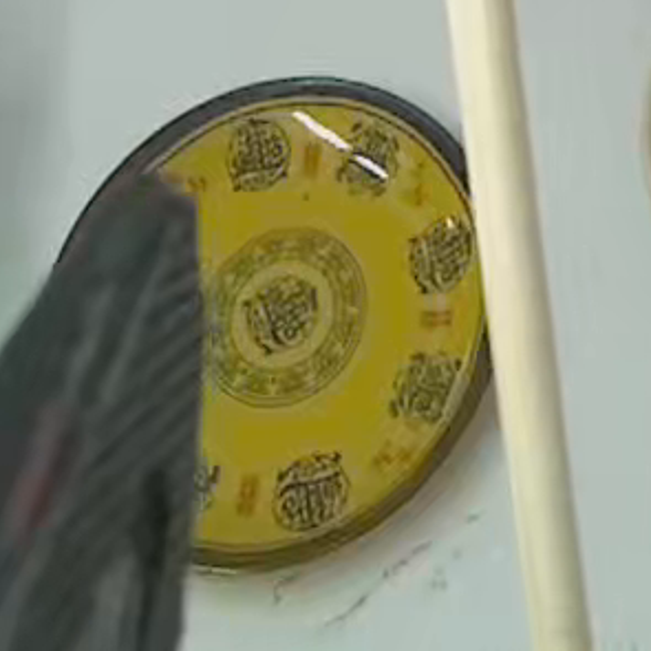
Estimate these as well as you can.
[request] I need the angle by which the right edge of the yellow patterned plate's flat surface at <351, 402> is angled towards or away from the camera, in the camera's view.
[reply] 7 deg towards the camera
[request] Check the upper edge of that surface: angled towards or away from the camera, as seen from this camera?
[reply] Away from the camera
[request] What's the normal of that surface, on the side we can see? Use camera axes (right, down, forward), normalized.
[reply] x=-0.12, y=-0.54, z=-0.83
